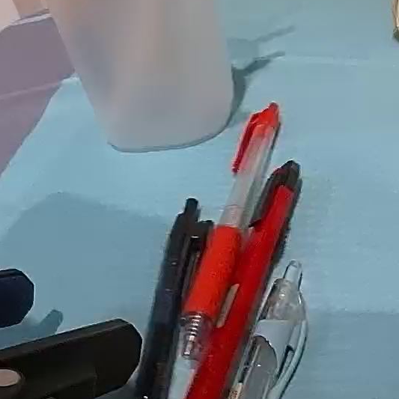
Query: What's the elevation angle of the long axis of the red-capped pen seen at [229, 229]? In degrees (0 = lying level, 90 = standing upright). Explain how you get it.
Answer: Ends: upper [271, 102]; lower [188, 358]
Axis, lower to upper (right, down, forward): x=0.25, y=-0.64, z=0.73
Up: x=-0.18, y=-0.71, z=-0.68
Result: 5 degrees.
